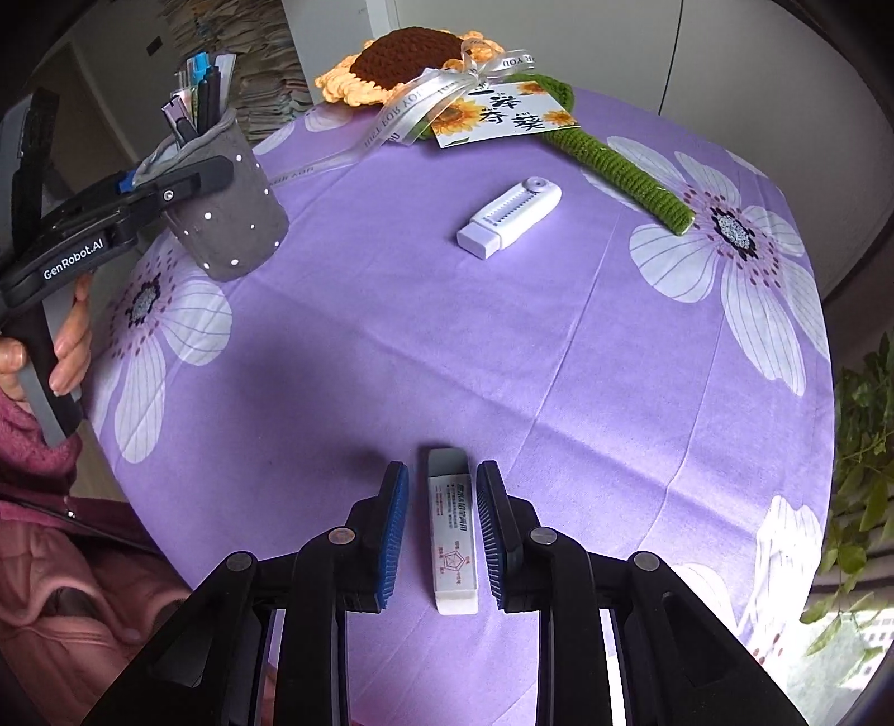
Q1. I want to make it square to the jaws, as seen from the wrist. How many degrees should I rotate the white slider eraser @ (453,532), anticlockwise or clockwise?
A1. turn it clockwise by 4 degrees

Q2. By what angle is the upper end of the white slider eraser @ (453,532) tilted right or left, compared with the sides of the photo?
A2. left by 4 degrees

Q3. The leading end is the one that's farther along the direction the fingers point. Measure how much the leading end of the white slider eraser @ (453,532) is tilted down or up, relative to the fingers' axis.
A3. up by 53 degrees

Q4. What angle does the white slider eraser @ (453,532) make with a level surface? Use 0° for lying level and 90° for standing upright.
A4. 1 degree

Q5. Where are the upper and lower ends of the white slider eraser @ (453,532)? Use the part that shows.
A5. (448,448) and (459,615)

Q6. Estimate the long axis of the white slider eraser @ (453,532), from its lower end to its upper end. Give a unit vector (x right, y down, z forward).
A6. (-0.06, -0.90, 0.43)

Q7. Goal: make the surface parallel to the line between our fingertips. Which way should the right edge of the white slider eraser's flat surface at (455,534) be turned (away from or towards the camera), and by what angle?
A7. turn it away from the camera by 4 degrees

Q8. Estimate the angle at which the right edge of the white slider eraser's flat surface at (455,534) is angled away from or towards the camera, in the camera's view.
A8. towards by 2 degrees

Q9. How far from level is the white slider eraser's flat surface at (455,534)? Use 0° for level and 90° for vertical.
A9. 2 degrees

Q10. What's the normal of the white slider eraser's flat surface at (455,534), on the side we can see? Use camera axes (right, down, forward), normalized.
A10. (-0.05, -0.43, -0.90)

